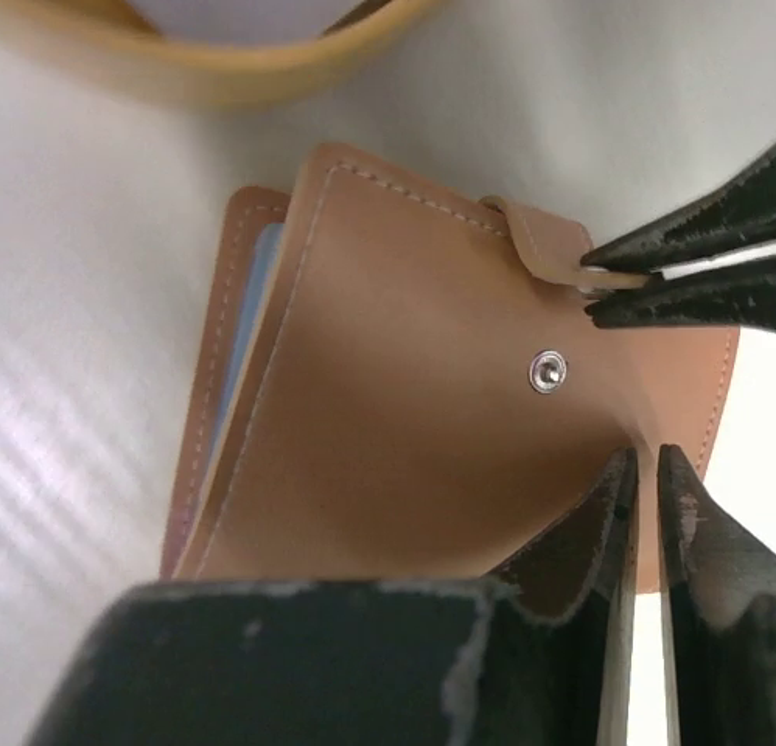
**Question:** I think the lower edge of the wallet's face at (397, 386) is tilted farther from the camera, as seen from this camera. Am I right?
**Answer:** yes

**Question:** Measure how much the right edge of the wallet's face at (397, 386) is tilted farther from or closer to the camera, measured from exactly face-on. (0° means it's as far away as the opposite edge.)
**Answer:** 13° farther from the camera

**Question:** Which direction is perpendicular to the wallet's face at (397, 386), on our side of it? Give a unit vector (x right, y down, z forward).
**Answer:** (0.21, 0.21, -0.96)

